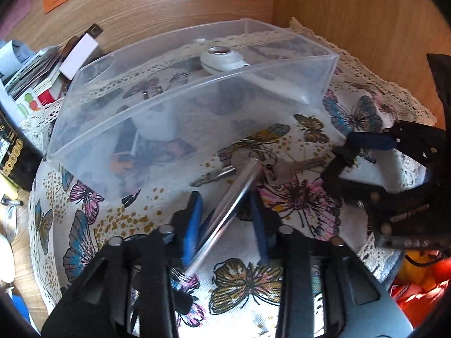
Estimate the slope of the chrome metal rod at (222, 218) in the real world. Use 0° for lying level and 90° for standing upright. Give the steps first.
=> Ends: upper (255, 158); lower (186, 276)
Axis, lower to upper (right, down, forward): [0.49, -0.80, 0.35]
Up: [-0.01, -0.50, -0.86]
Result: 6 deg.
